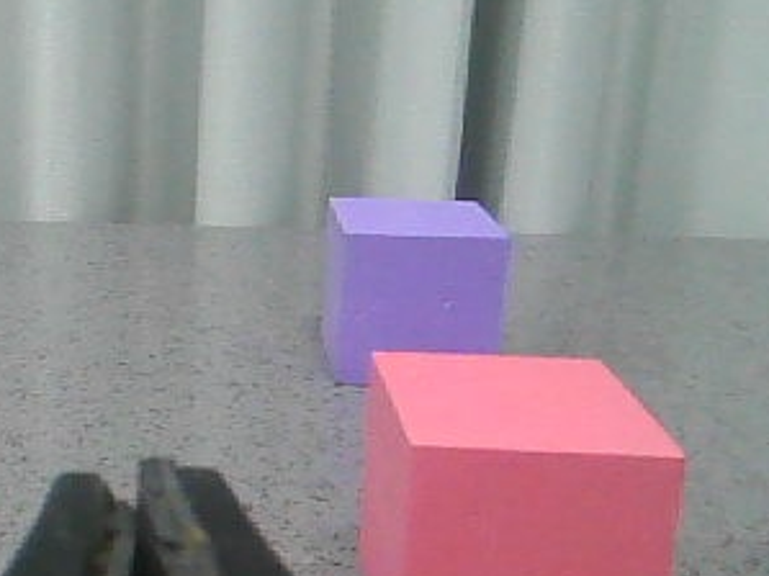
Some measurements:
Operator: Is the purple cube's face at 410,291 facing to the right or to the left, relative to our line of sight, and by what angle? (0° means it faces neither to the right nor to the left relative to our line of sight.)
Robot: Right by 9°
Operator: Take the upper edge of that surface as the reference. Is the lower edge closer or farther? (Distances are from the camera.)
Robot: Farther
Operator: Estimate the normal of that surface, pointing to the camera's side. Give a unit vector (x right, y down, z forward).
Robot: [0.13, 0.31, -0.94]
